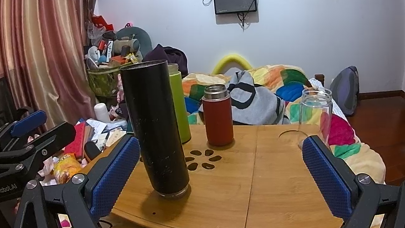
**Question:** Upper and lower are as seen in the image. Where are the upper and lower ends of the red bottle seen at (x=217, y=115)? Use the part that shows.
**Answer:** (x=213, y=84) and (x=221, y=145)

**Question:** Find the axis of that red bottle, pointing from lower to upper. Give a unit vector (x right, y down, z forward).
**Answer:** x=-0.14, y=-0.93, z=-0.34

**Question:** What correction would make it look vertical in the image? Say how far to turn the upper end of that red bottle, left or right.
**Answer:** Turn it right by 8°

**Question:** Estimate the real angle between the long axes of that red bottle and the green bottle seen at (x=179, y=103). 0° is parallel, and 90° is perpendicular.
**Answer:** 1°

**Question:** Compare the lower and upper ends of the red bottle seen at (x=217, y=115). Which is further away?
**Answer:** Lower

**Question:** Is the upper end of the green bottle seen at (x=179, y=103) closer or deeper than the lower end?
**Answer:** Closer

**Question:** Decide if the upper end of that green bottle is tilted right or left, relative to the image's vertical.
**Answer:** Left

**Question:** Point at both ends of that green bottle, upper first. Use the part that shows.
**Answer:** (x=173, y=63) and (x=186, y=142)

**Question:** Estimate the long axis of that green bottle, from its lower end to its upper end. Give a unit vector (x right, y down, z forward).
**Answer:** x=-0.13, y=-0.92, z=-0.36

